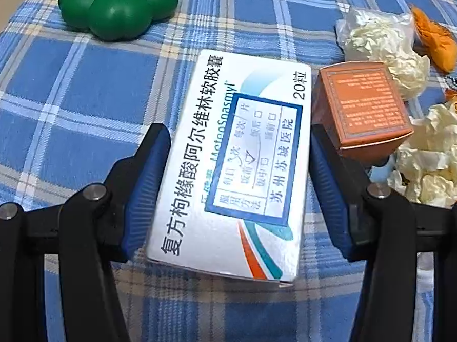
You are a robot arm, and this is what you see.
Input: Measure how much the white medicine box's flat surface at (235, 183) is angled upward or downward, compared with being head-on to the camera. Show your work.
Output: Normal (right, down, forward): (0.02, -0.33, -0.94)
Result: Up by 17 degrees
